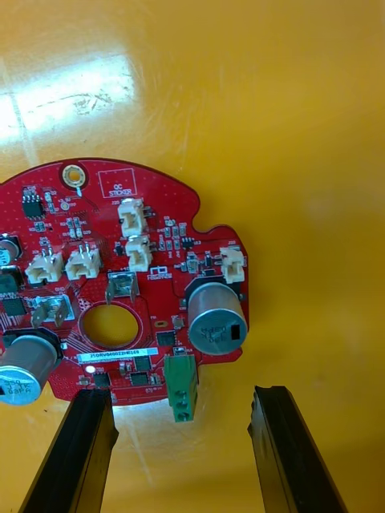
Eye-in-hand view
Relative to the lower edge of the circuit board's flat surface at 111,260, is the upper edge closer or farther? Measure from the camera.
closer

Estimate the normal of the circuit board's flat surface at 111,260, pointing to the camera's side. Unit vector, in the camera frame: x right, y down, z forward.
(0.06, 0.40, -0.91)

